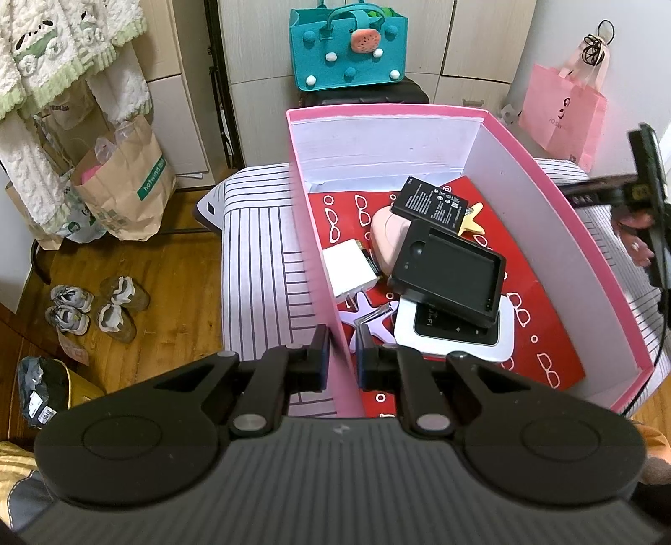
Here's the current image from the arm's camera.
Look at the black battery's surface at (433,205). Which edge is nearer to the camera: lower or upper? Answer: the lower edge
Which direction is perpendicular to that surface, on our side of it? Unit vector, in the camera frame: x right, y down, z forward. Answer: x=0.03, y=-0.49, z=-0.87
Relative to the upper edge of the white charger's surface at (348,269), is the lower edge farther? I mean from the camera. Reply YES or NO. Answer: NO
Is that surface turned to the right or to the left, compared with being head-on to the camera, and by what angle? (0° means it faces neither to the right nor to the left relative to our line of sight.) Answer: to the right by 8°
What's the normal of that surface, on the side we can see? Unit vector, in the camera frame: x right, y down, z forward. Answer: x=0.09, y=-0.47, z=-0.88
